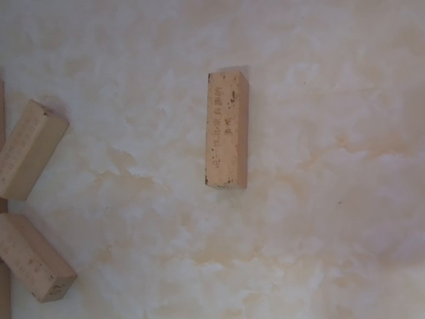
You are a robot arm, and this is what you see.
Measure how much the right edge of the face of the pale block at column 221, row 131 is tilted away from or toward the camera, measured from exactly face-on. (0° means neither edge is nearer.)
30° toward the camera
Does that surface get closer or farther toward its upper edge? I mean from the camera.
farther
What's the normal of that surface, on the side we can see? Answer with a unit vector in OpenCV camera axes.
x=-0.50, y=-0.27, z=-0.83
